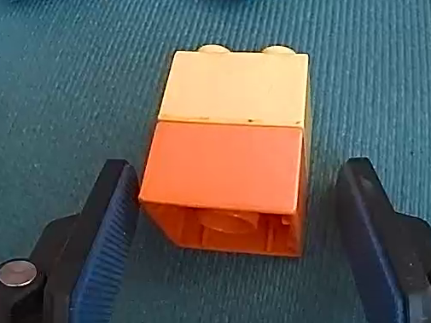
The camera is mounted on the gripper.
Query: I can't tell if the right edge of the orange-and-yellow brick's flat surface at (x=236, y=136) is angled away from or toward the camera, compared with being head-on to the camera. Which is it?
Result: toward
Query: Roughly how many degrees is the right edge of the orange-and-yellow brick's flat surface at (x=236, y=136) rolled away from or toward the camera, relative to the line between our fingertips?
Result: 9 degrees toward
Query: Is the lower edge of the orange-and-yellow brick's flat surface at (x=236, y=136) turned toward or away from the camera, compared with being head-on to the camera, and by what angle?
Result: 30 degrees toward
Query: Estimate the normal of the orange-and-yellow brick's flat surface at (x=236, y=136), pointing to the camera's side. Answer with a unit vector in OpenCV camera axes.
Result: (-0.17, -0.45, -0.87)
